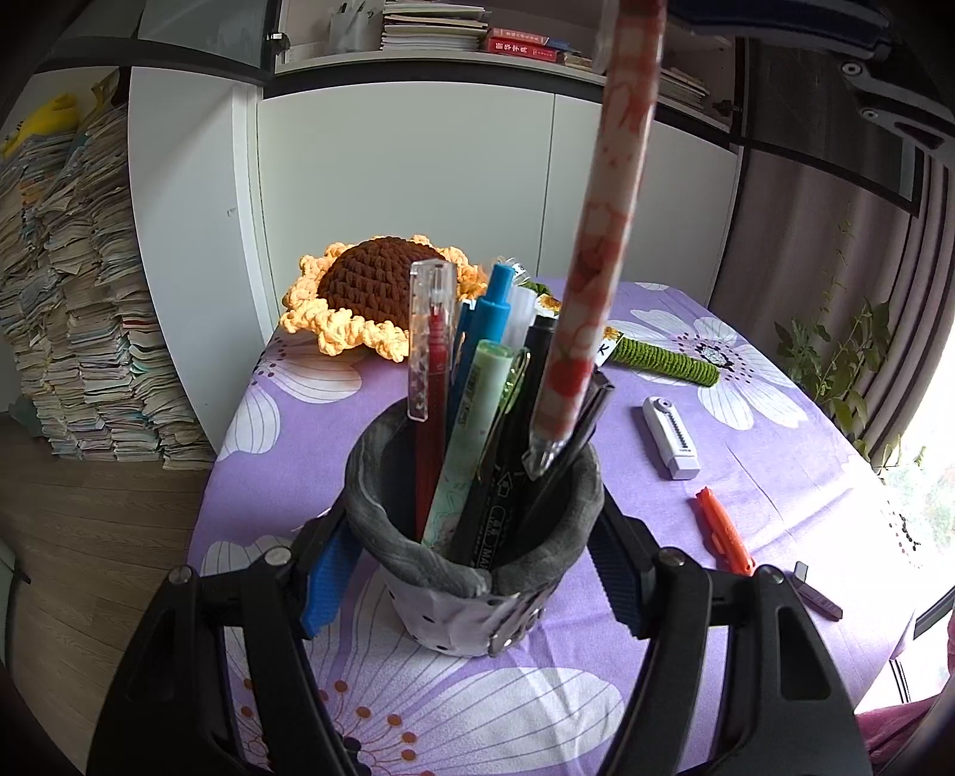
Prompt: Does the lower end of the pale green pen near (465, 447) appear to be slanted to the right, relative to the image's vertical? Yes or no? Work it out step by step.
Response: Ends: lower (431, 551); upper (499, 343)
Result: no

